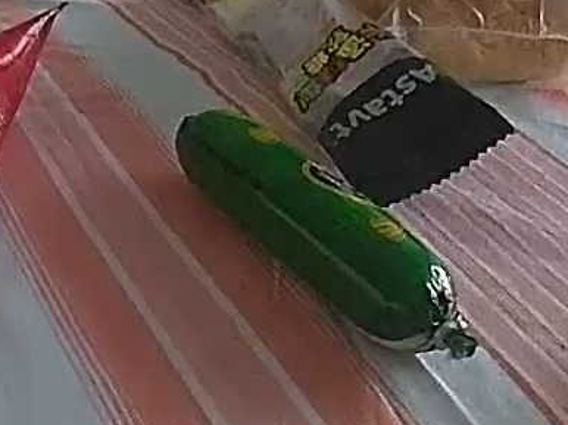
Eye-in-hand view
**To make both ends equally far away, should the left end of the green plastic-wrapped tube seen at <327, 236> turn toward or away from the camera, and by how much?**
Turn it toward the camera by 40 deg

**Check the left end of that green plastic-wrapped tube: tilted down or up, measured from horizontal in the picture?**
Up

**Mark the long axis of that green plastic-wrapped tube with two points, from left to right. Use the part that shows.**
<182, 122> and <466, 359>

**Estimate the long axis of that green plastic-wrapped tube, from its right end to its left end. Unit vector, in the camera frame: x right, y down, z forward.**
x=-0.57, y=-0.49, z=0.66

